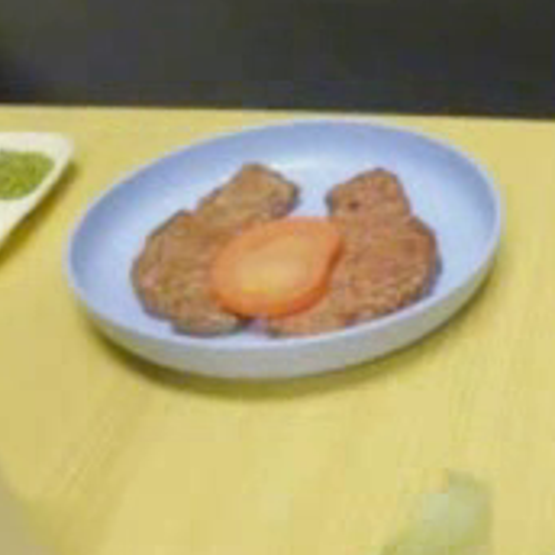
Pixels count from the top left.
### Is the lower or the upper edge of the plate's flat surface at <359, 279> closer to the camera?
The lower edge

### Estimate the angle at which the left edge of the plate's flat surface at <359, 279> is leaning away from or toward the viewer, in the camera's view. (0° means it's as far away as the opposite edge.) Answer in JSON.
{"direction": "away", "degrees": 8}

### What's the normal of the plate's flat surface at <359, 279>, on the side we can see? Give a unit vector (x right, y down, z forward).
x=-0.13, y=-0.80, z=-0.59

